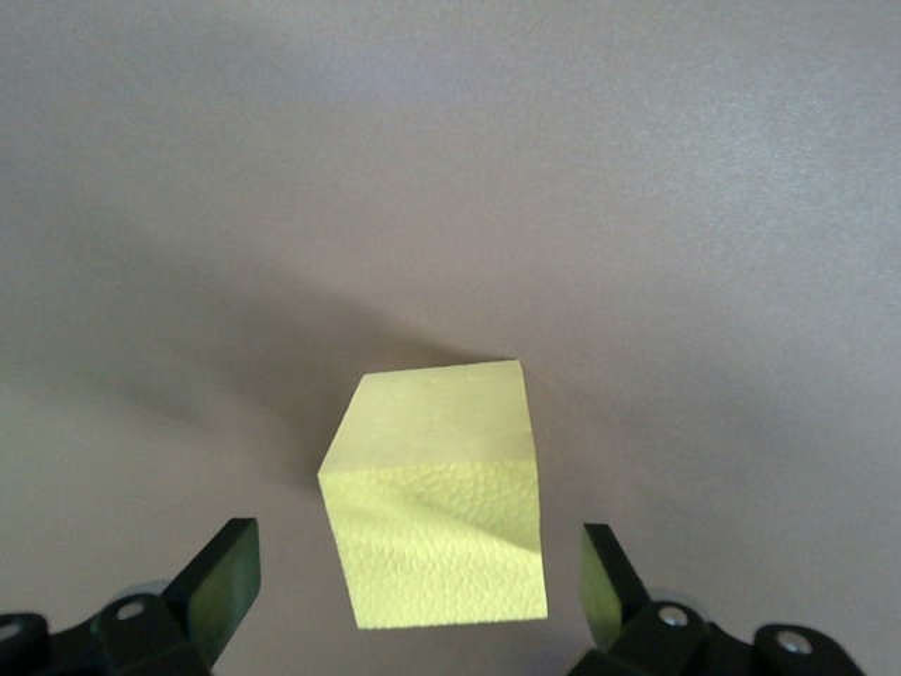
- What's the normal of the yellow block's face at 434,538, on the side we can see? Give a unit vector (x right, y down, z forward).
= (-0.04, 0.35, -0.94)
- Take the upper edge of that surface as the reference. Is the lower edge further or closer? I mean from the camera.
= further
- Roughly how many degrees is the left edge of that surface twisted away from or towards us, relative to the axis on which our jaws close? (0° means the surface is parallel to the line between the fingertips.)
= away from us by 2 deg
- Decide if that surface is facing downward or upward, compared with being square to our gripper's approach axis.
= downward
